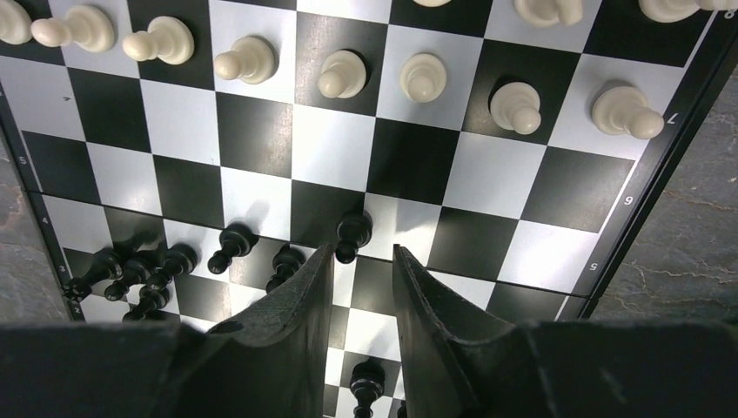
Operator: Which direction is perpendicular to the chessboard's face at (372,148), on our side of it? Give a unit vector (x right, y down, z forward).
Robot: [-0.15, 0.48, -0.87]
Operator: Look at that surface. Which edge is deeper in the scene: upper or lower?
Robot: Lower.
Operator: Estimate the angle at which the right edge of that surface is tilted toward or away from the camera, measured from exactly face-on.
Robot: 9° toward.
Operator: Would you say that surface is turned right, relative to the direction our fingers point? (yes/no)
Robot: No.
